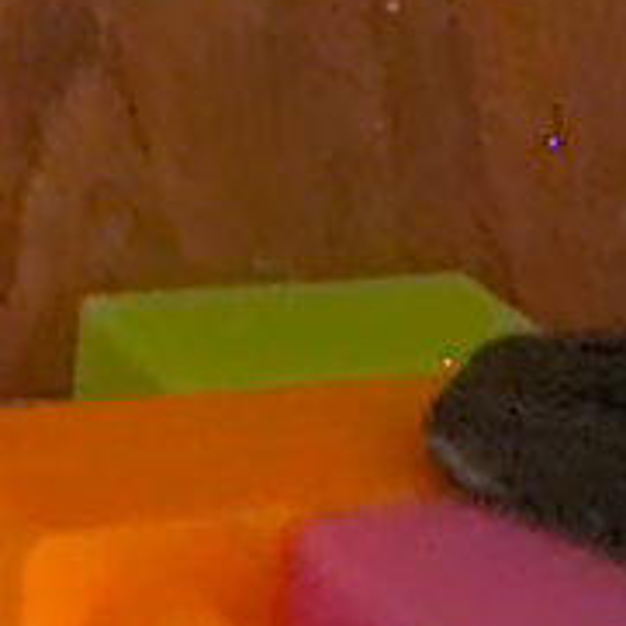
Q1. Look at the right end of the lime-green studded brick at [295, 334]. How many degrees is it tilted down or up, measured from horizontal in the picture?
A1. Up by 6 degrees.

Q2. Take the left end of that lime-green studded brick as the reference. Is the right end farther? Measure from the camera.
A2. Yes.

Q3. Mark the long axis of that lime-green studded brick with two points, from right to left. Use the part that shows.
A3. [520, 312] and [68, 356]

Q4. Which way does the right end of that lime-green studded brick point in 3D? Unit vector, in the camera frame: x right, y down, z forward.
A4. (0.96, -0.08, 0.26)

